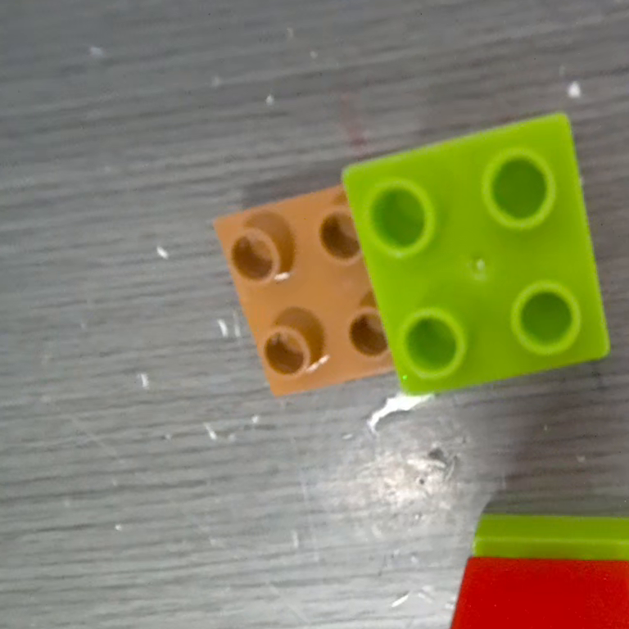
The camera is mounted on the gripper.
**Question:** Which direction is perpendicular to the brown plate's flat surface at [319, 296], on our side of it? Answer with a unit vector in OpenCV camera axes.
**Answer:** x=-0.45, y=0.18, z=-0.87

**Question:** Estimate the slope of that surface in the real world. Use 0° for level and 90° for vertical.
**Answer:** 2 degrees

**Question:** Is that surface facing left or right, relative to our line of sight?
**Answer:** left

